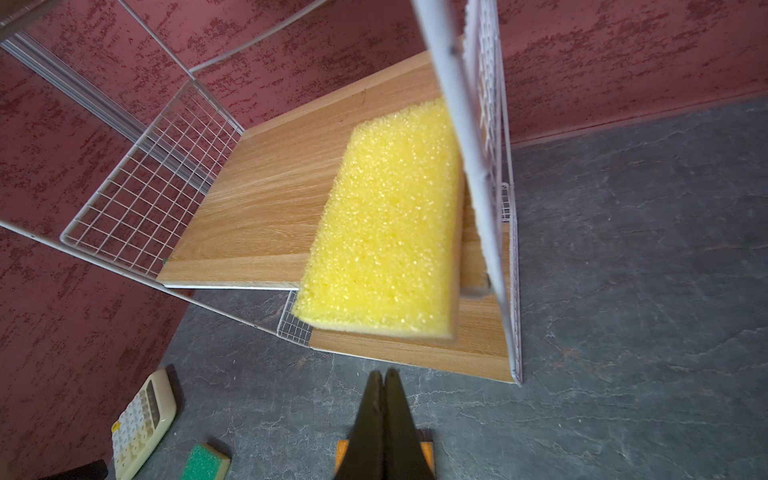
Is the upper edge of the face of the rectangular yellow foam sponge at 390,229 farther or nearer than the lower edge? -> farther
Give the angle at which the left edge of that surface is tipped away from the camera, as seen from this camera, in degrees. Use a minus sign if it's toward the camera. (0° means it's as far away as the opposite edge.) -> 28
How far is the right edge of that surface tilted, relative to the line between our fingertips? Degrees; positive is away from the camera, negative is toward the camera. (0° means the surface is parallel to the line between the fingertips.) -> -26
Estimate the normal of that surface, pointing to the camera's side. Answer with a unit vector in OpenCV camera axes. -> x=-0.42, y=-0.47, z=-0.78
